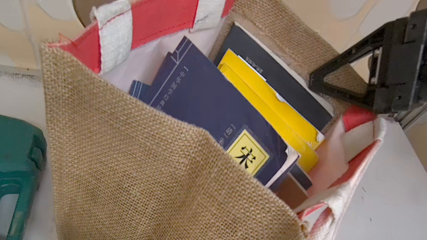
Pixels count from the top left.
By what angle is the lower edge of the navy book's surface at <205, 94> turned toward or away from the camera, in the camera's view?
17° toward.
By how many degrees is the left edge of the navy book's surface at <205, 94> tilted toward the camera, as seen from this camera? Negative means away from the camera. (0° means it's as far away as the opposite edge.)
-2
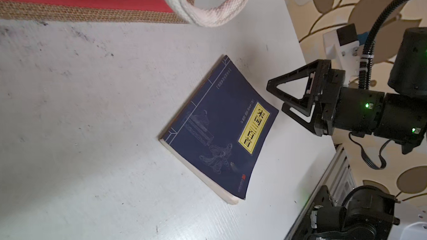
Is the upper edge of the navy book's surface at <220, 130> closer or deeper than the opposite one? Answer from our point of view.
Deeper.
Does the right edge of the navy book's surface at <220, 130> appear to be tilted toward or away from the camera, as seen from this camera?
Away.
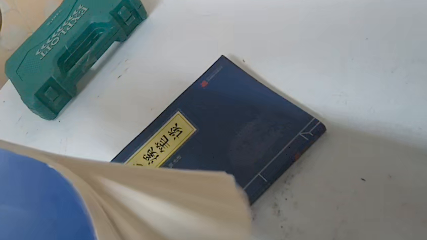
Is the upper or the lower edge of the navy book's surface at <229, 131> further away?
Upper.
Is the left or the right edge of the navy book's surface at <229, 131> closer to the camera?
Right.
